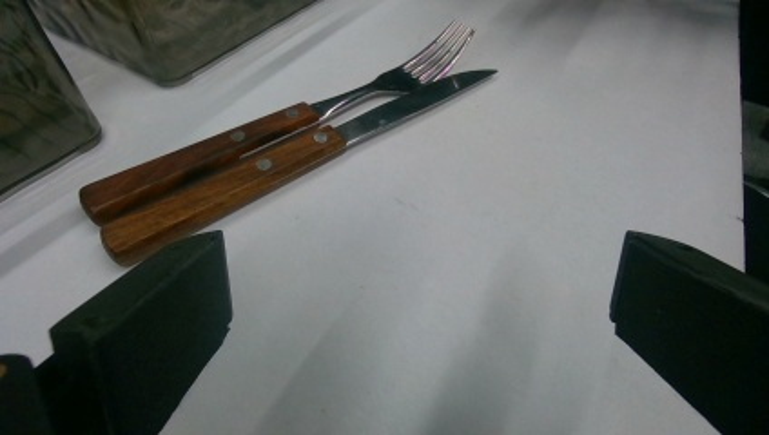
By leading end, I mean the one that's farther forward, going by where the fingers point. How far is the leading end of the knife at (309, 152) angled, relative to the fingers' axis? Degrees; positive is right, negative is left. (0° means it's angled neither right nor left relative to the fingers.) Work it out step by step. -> Ends: right (494, 66); left (105, 248)
Axis, left to right (right, down, forward): (0.74, -0.47, 0.48)
Fingers: (0.00, -0.30, 0.95)
Result: 51
